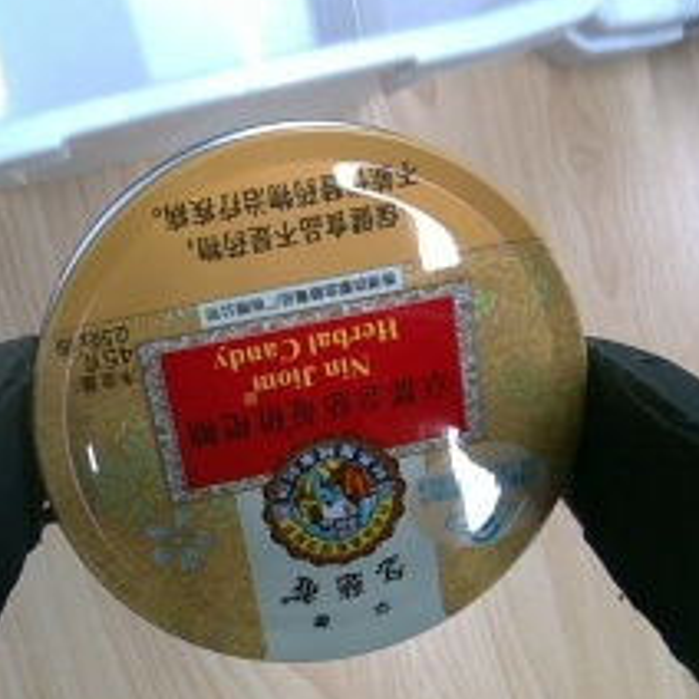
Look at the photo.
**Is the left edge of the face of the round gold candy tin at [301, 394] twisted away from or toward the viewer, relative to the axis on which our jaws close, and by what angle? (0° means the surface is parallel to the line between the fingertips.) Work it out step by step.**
Normal (right, down, forward): (0.24, 0.21, -0.95)
Line between the fingertips: (0.99, 0.00, 0.15)
Result: Toward by 5°

